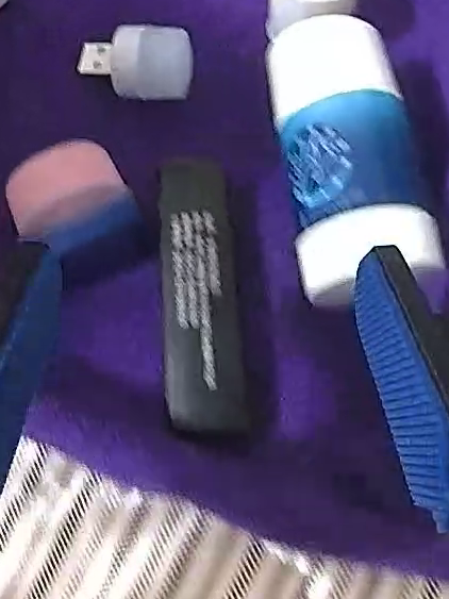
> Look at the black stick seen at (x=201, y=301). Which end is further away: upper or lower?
Upper
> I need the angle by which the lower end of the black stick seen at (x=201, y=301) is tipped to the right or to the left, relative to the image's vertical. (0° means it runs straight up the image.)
Right by 2 deg
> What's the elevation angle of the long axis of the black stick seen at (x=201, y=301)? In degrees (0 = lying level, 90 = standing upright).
1 deg
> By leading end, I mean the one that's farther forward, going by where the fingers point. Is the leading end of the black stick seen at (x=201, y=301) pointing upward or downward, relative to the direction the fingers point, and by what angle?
Up by 42 deg
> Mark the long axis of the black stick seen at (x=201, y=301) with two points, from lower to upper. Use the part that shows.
(x=207, y=439) and (x=195, y=161)
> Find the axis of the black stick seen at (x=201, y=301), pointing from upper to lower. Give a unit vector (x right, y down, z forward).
(0.05, 0.96, -0.26)
